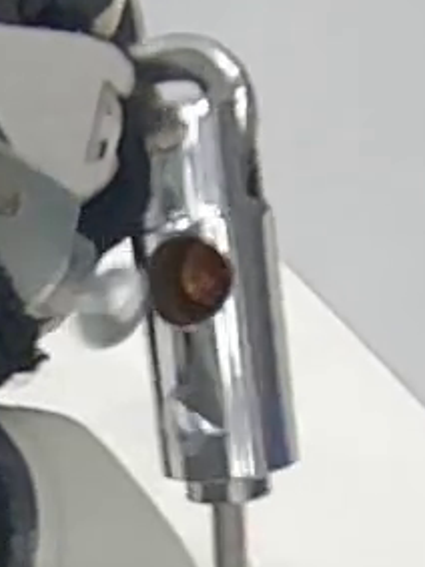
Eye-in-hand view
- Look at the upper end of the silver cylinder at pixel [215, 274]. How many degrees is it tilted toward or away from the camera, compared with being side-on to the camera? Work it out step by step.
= Ends: upper [191, 32]; lower [235, 500]
Axis, lower to upper (right, down, forward): (-0.11, -0.99, -0.05)
Result: toward by 3°
